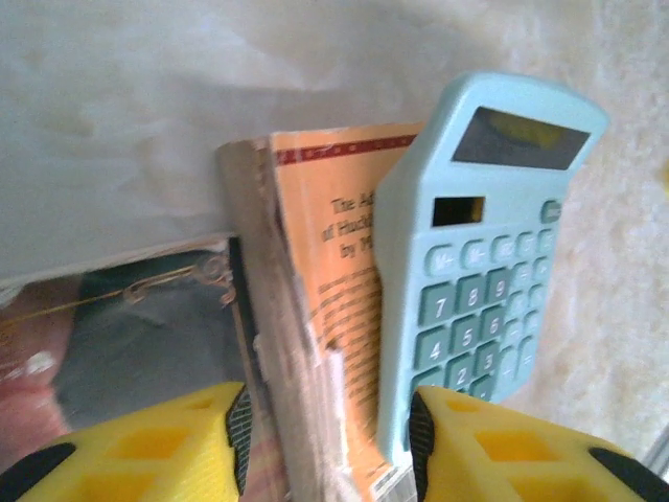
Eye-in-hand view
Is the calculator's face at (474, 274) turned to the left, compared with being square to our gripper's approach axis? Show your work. Normal (right, down, forward): [0.64, 0.19, -0.75]
Fingers: [-0.01, -0.43, 0.90]
Result: Nope.
